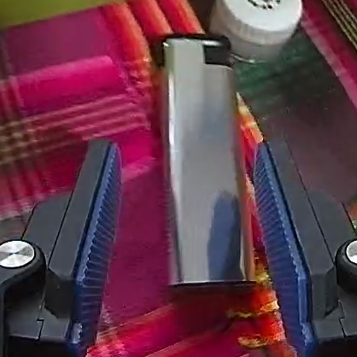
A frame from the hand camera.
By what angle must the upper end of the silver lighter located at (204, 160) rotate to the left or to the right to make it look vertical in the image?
turn it 5° right

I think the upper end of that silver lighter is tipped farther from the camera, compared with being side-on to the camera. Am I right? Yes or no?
yes

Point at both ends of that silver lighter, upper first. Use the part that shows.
(192, 34) and (214, 285)

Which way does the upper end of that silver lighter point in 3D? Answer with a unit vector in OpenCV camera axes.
[-0.06, -0.94, 0.35]

